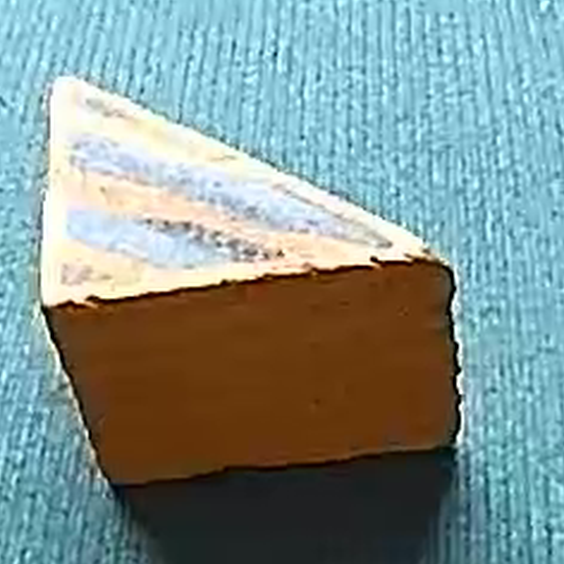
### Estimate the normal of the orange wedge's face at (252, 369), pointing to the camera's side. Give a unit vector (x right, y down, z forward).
[0.04, 0.67, -0.74]

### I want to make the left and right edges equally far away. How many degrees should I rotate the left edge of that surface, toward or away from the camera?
turn it 2° away from the camera

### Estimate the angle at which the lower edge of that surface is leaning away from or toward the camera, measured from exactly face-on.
46° away

